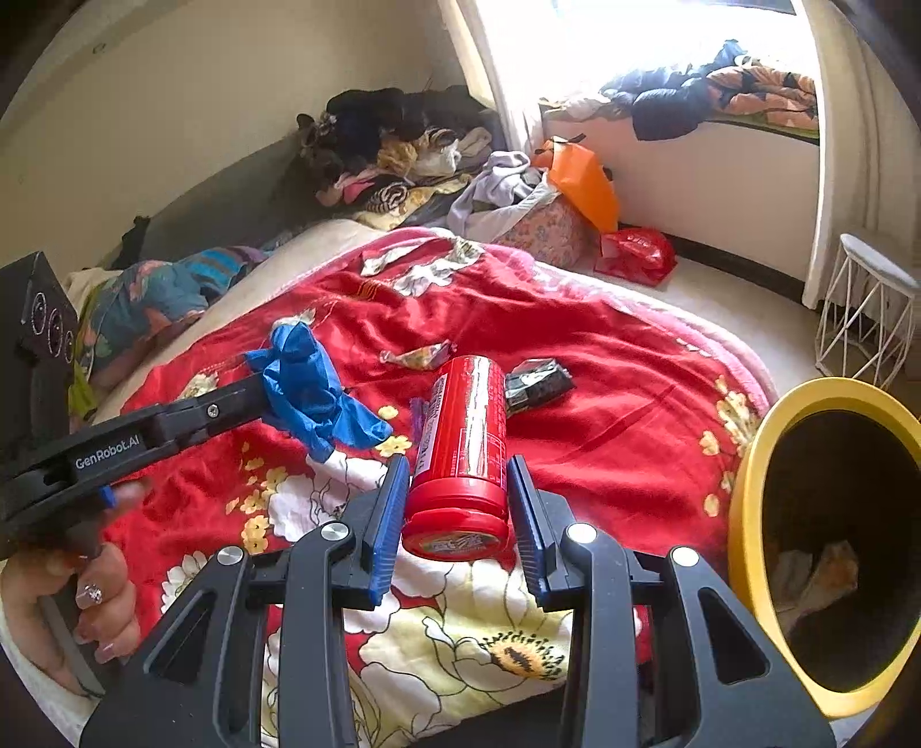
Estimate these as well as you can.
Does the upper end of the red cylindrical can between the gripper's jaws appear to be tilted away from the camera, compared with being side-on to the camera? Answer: yes
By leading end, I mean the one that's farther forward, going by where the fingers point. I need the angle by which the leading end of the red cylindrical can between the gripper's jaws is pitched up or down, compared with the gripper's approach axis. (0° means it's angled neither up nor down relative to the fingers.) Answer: 25 deg up
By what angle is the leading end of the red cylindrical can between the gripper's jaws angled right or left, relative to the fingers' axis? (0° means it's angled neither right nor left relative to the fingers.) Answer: 5 deg right
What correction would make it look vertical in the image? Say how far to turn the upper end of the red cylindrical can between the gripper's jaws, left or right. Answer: turn it 6 deg left
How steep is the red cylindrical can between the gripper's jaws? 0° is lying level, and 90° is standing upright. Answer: 1 deg
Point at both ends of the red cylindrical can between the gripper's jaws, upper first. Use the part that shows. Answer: x=472, y=355 and x=452, y=562
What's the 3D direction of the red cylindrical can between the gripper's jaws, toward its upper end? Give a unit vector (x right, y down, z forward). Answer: [0.08, -0.63, 0.77]
